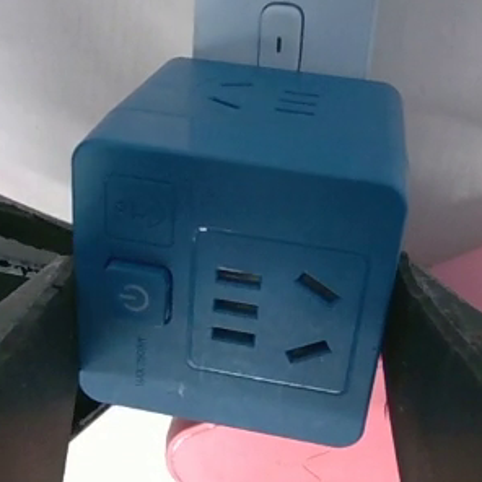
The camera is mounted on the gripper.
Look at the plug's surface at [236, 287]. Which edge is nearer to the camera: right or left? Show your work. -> Normal (right, down, forward): (-0.19, 0.39, -0.90)
Result: the right edge
